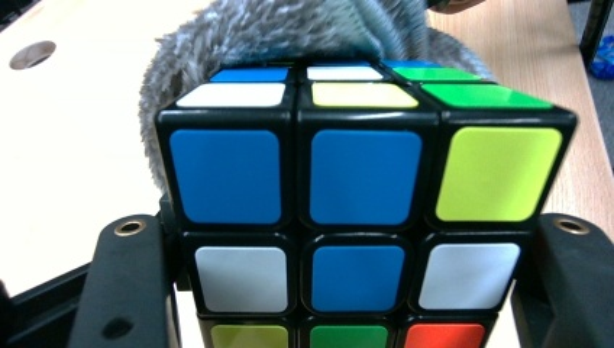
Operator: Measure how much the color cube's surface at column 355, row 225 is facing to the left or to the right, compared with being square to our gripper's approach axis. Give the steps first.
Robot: Normal (right, down, forward): x=-0.05, y=0.46, z=-0.89
Fingers: x=0.00, y=-0.30, z=0.95
Result: to the left by 3 degrees
